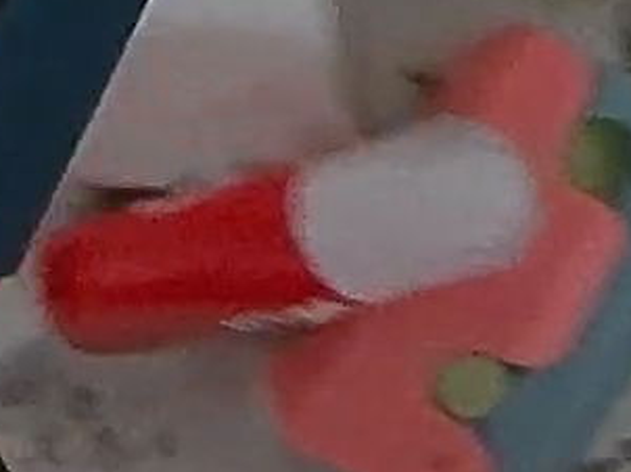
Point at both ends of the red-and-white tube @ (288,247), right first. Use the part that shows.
(532,171) and (42,304)
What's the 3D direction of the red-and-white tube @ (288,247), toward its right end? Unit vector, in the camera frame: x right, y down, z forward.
x=0.82, y=-0.27, z=-0.51
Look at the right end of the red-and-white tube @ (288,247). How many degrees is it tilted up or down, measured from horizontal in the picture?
Up by 15°
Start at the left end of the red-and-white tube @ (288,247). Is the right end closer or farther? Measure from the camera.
Closer
